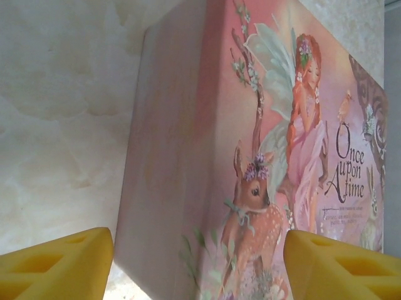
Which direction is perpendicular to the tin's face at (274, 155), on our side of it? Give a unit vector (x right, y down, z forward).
[0.64, 0.01, -0.77]
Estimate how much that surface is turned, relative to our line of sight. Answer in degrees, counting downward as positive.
3
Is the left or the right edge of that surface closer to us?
Left
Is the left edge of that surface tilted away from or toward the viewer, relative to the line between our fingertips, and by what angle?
Toward by 39 degrees
